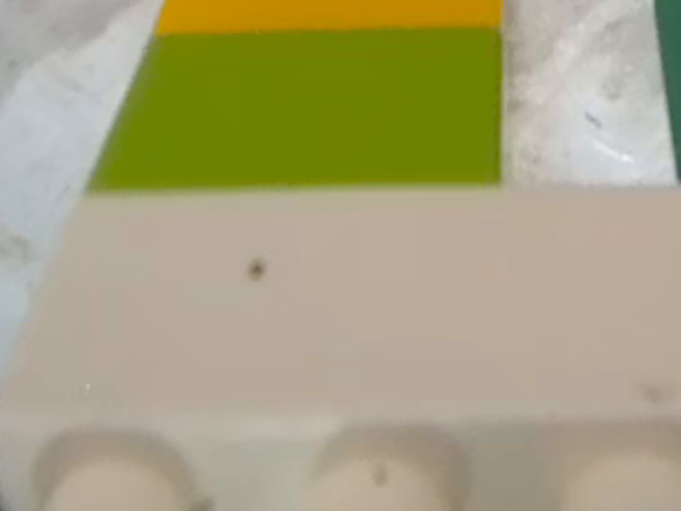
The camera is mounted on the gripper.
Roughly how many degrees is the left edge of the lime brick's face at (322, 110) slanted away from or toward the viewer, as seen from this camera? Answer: Away from the viewer by 5°
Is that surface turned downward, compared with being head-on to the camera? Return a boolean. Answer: False
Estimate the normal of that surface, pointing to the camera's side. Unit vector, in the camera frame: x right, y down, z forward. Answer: (-0.06, -0.67, -0.74)
